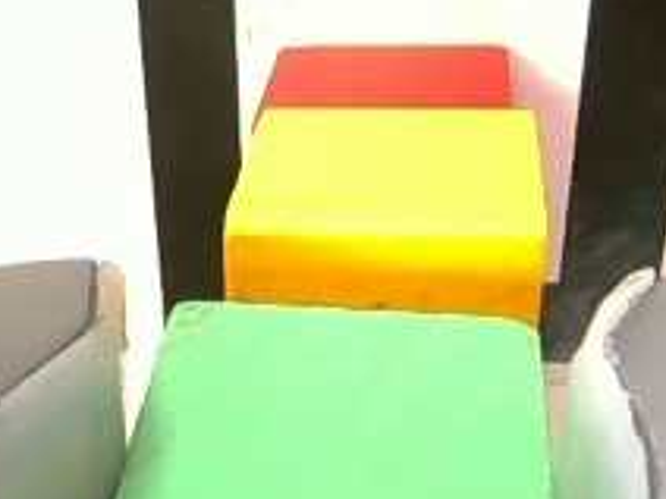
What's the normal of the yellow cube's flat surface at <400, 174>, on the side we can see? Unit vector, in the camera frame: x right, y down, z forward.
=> [0.01, -0.88, -0.48]
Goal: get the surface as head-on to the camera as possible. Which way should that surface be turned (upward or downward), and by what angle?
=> turn it 65° downward
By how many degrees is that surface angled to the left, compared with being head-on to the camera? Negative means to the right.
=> -4
